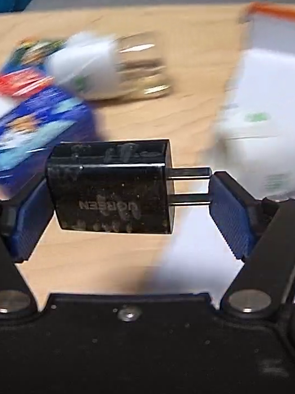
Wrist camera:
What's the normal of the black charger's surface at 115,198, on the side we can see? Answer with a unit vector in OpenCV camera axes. (-0.09, 0.61, -0.79)
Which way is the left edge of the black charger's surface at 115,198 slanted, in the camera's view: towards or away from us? away
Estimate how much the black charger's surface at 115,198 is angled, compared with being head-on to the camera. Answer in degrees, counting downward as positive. 38
